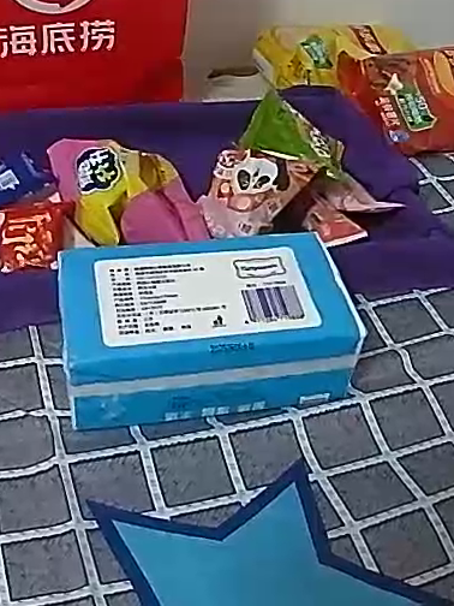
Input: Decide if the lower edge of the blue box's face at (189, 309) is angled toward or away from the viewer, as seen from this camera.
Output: toward the viewer
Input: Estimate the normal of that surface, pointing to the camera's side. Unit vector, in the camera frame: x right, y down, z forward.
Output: [0.09, -0.69, -0.71]
